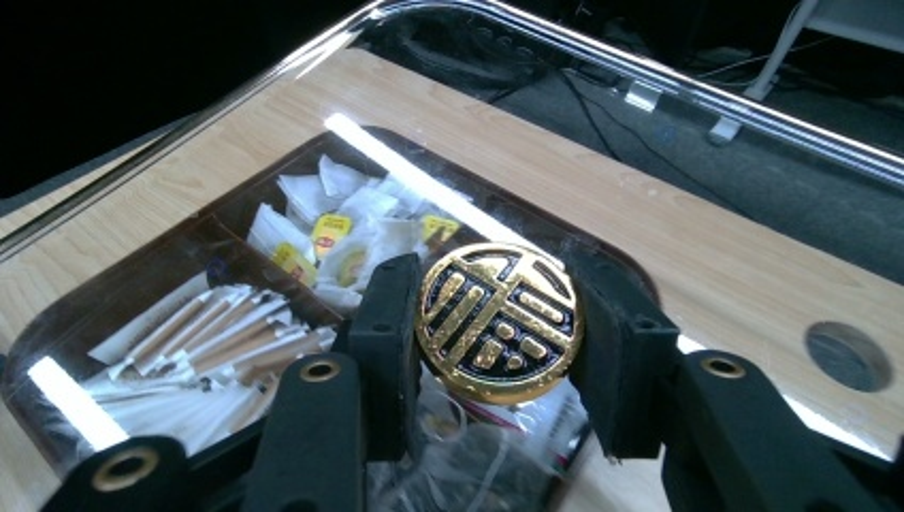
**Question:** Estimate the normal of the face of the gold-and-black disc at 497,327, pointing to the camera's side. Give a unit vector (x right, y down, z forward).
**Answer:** x=-0.05, y=-0.52, z=-0.85

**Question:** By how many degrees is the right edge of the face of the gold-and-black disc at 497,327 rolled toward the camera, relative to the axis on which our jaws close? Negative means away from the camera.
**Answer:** 4

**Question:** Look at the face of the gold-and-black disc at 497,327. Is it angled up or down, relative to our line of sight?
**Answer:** up

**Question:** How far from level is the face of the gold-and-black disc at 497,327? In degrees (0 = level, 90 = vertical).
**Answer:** 9°

